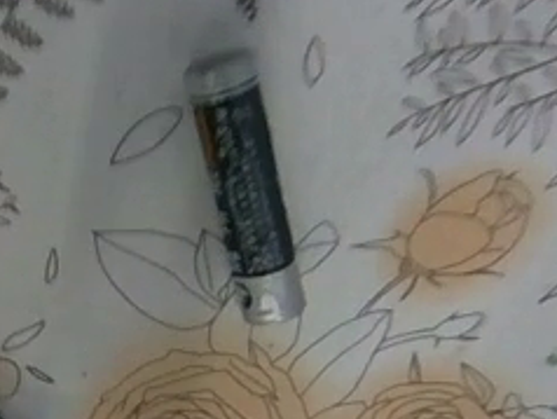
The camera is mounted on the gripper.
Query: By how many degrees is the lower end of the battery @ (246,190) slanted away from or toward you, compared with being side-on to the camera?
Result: 20° away from me.
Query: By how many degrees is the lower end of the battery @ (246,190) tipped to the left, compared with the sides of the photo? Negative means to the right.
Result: -13
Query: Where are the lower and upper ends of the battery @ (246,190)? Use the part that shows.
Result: (276,322) and (215,53)
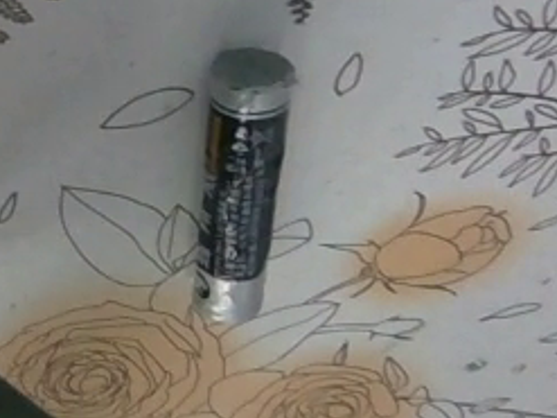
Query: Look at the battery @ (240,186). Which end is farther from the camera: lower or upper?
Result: The lower end.
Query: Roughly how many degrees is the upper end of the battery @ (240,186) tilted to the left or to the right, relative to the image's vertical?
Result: 5° to the right.
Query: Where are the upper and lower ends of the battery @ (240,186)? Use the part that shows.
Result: (252,48) and (227,323)
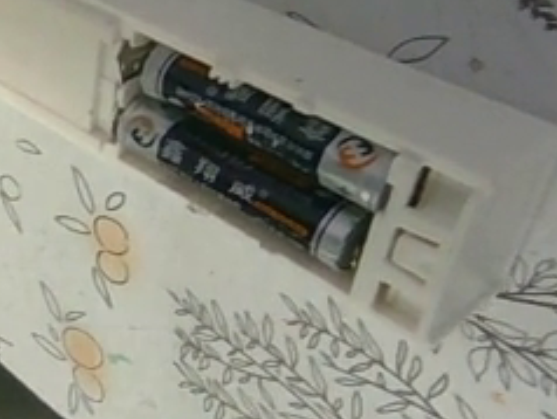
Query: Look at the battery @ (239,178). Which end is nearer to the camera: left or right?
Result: The right end.
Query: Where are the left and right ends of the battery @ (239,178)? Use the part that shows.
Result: (124,108) and (362,253)
